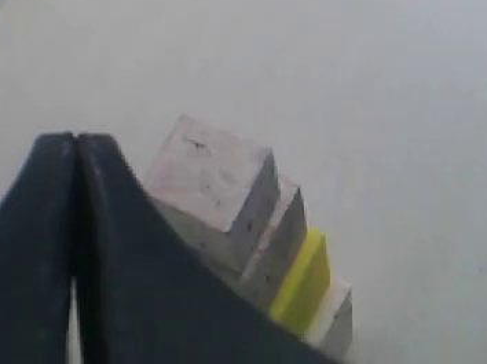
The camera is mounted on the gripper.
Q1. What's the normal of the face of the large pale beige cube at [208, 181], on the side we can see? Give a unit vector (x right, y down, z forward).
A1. (-0.11, -0.37, -0.92)

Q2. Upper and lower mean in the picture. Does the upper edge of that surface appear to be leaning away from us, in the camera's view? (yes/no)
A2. Yes.

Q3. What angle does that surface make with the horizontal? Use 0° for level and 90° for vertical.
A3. 1°.

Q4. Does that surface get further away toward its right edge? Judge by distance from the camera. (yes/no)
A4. No.

